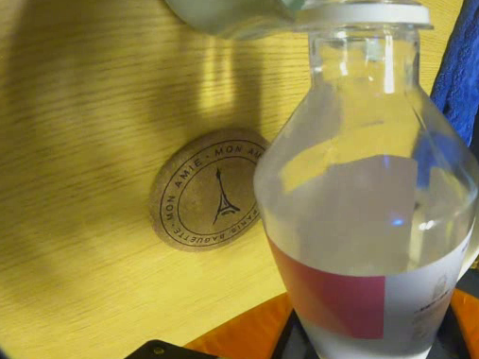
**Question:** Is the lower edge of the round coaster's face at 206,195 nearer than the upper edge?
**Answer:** No.

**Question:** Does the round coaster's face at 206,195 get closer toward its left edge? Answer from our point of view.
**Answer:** Yes.

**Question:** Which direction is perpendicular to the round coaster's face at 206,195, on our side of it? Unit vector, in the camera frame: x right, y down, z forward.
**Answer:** x=0.51, y=0.50, z=-0.70

